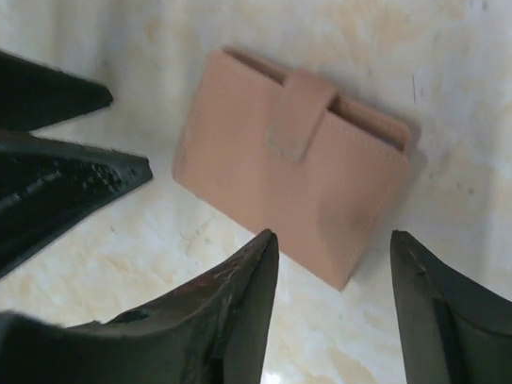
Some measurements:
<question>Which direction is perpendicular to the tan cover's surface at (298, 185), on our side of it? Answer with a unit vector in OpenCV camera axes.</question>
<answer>x=-0.60, y=0.17, z=-0.78</answer>
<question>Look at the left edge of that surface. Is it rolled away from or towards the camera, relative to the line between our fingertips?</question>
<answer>Away</answer>
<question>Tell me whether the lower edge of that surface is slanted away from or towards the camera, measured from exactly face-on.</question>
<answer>Away</answer>
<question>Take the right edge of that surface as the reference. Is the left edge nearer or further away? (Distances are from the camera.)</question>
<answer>Further away</answer>
